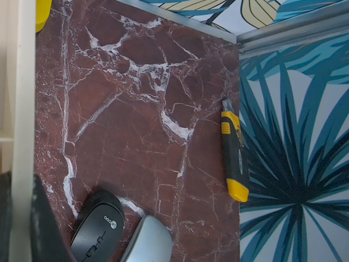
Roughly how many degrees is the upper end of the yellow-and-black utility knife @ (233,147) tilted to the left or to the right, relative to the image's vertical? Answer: 8 degrees to the left.
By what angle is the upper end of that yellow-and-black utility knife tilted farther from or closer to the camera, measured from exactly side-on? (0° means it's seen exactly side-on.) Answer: 7 degrees farther from the camera.
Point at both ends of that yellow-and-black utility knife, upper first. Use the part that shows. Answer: (226,98) and (241,201)
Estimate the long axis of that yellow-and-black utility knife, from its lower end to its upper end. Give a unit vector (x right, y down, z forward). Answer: x=0.02, y=-0.99, z=0.16
